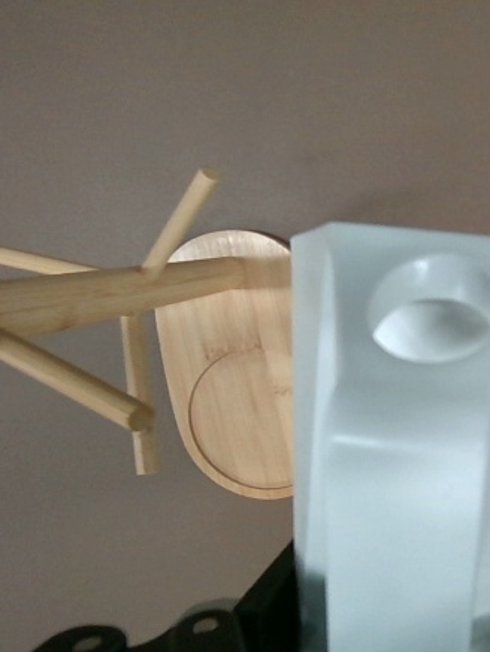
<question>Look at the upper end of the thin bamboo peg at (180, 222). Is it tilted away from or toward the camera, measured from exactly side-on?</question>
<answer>toward the camera</answer>
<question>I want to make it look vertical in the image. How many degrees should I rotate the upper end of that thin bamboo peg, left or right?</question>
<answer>turn it 31° left</answer>
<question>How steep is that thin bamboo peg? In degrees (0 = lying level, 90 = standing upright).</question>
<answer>22°</answer>
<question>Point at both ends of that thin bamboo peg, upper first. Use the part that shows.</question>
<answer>(212, 168) and (147, 276)</answer>
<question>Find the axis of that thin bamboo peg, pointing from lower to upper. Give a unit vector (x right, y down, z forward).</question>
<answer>[0.44, -0.59, -0.68]</answer>
